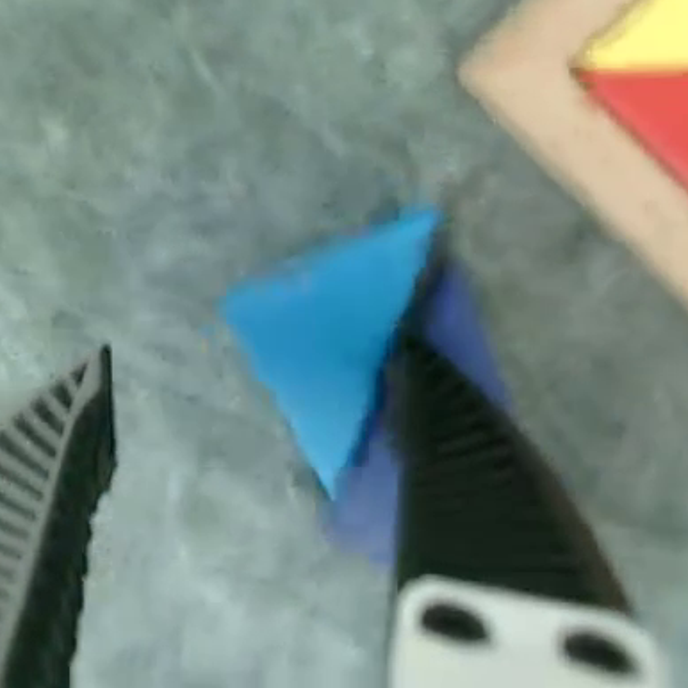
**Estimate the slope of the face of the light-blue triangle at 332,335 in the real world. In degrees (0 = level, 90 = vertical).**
1 degree

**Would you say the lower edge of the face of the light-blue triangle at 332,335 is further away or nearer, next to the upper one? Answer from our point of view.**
further away

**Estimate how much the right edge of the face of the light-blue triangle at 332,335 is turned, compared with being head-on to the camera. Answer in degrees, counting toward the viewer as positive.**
-3

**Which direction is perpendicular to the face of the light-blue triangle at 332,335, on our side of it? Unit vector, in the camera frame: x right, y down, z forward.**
(0.07, 0.32, -0.94)

